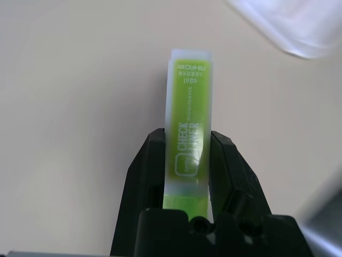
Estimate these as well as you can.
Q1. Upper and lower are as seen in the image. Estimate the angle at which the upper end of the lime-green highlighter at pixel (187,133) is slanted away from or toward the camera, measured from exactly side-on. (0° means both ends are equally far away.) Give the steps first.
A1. Ends: upper (189,49); lower (184,219)
Axis, lower to upper (right, down, forward): x=0.03, y=-0.99, z=0.09
Result: away by 5°

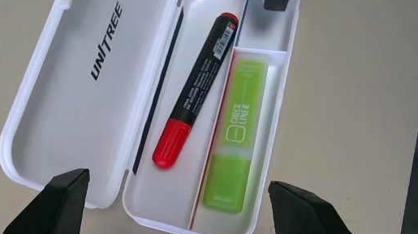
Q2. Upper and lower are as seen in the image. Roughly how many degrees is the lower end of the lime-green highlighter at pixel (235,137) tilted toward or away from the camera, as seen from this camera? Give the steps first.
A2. Ends: lower (218,210); upper (253,59)
Axis, upper to lower (right, down, forward): x=-0.22, y=0.90, z=-0.39
Result: toward by 22°

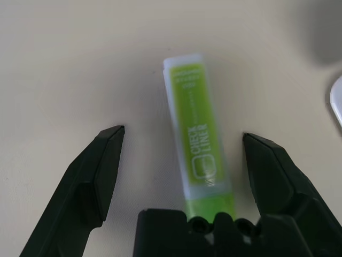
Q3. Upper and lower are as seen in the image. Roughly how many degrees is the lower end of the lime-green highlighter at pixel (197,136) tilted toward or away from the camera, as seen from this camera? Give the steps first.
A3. Ends: lower (213,221); upper (182,55)
Axis, upper to lower (right, down, forward): x=0.17, y=0.98, z=-0.09
Result: toward by 2°

